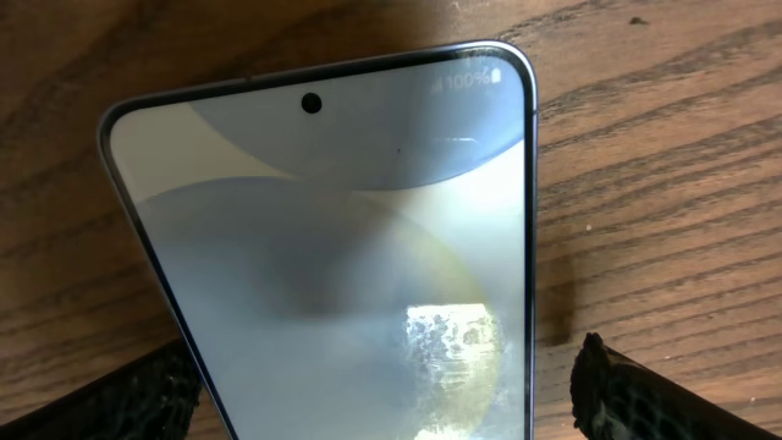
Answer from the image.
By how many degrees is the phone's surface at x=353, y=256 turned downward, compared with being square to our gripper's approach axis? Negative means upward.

-3

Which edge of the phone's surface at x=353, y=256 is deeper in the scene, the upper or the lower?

The lower edge

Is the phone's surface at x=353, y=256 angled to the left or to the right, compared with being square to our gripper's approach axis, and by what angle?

3 degrees to the right

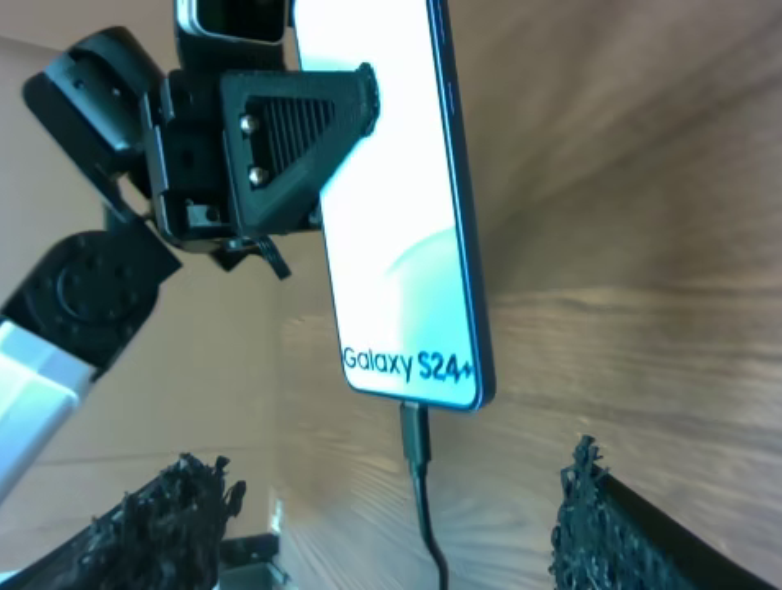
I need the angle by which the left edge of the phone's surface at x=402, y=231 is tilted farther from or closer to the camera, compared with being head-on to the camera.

48 degrees farther from the camera

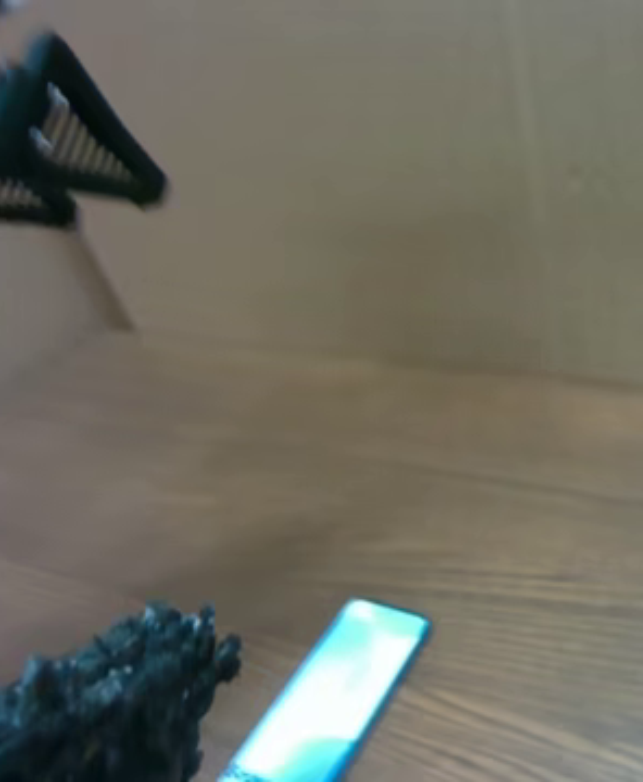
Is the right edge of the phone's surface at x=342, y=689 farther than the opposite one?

Nope

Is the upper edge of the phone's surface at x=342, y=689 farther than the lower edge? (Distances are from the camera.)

Yep

